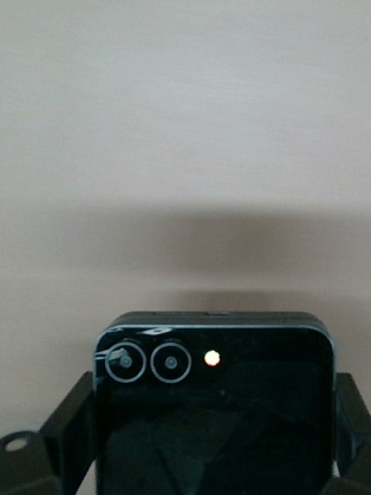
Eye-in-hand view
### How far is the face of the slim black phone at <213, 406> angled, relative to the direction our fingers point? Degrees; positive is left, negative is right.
-1

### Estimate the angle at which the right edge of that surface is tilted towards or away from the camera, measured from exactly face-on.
3 degrees towards

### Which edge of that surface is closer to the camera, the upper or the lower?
upper

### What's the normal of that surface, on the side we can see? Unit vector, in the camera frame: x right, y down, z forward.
x=-0.11, y=0.10, z=-0.99

